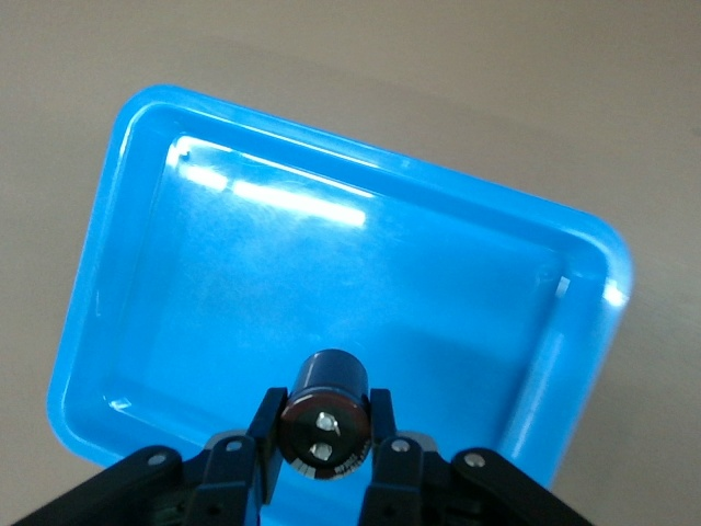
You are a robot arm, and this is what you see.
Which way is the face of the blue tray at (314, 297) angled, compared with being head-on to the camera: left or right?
left

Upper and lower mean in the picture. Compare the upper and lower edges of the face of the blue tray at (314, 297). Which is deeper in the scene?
lower

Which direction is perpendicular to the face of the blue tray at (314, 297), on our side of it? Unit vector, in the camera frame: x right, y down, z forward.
(-0.14, 0.07, -0.99)

